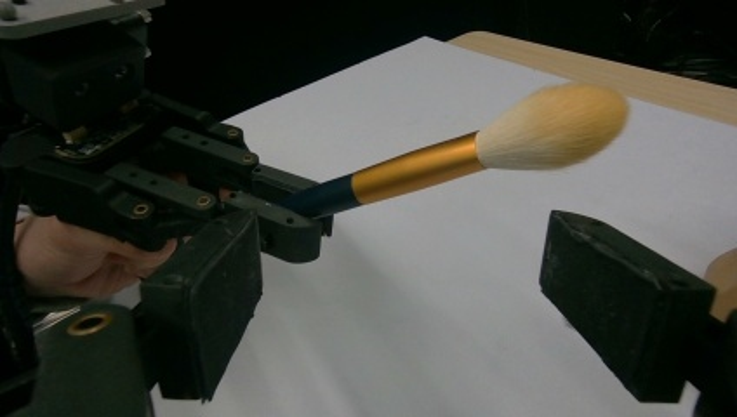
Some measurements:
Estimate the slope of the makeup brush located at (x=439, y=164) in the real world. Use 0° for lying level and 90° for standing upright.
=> 23°
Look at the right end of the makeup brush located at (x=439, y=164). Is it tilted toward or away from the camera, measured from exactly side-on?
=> toward
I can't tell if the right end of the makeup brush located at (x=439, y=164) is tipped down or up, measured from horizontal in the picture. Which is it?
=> up
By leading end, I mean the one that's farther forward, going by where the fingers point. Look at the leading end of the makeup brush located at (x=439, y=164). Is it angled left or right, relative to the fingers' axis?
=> left
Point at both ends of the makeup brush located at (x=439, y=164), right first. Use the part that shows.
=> (x=628, y=107) and (x=282, y=212)
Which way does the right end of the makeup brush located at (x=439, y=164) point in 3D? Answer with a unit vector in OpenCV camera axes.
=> (0.78, -0.20, -0.59)
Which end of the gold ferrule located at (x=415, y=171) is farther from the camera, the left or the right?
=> left
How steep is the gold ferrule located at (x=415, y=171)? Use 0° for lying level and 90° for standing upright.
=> 21°
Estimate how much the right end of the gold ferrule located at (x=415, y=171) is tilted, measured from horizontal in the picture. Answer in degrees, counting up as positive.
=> 18
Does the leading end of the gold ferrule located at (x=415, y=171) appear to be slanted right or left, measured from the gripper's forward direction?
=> left
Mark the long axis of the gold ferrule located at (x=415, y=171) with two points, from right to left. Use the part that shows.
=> (x=480, y=150) and (x=353, y=191)
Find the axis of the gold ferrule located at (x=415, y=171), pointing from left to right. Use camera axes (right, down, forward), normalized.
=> (0.82, -0.23, -0.52)
